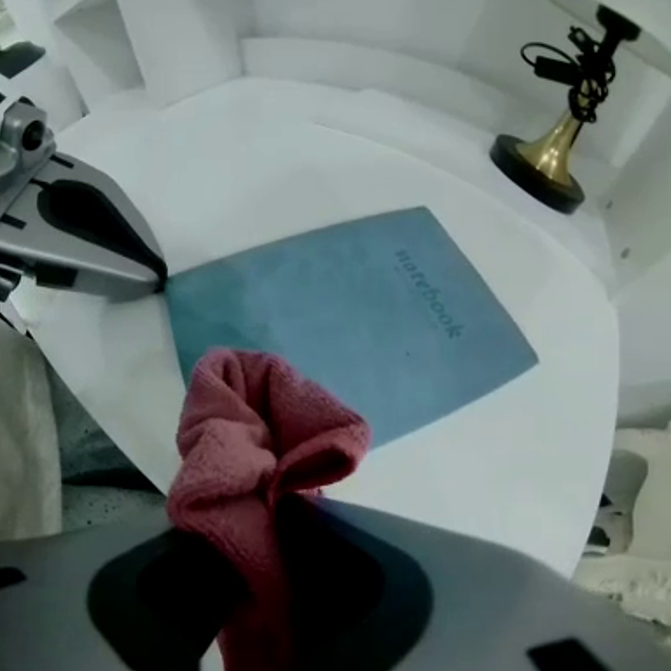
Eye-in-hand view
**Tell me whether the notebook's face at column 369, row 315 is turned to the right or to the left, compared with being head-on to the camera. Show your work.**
Normal (right, down, forward): x=0.16, y=-0.45, z=-0.88
Result: right

